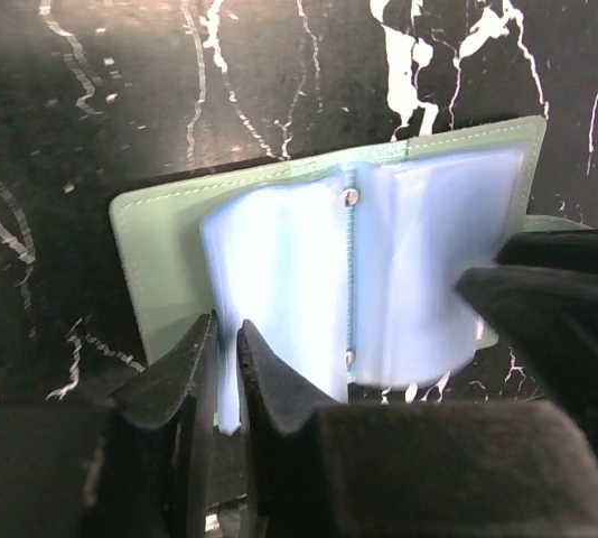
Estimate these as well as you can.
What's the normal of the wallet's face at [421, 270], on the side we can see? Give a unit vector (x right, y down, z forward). (0.39, 0.38, -0.84)
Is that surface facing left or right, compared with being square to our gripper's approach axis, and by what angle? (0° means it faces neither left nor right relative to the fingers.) 17° right
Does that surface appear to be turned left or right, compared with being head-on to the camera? right
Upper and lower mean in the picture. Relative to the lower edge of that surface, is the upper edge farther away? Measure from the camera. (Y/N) N
